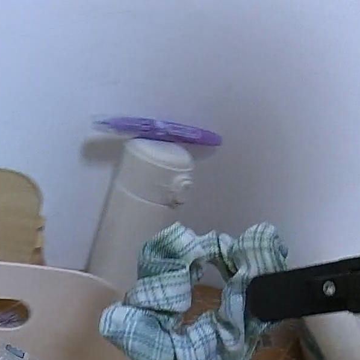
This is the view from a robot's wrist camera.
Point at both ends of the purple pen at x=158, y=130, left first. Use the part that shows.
x=93, y=123 and x=221, y=140

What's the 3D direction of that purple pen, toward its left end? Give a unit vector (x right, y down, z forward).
[-0.80, -0.03, -0.59]

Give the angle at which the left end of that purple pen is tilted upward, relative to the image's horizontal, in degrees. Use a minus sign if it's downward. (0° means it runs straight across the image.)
7

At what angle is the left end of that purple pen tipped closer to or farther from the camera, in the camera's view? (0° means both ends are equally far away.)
Closer to the camera by 34°

